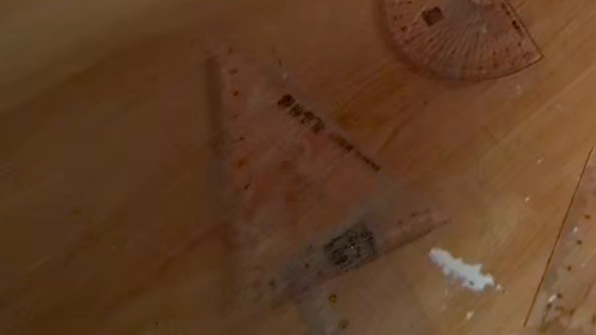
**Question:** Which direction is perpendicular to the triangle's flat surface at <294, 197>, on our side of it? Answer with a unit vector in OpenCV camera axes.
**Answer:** [0.03, -0.48, -0.88]

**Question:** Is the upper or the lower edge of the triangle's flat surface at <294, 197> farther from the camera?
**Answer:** upper

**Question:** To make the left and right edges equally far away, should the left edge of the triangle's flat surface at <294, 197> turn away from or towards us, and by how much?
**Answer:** turn it 2 degrees away from us

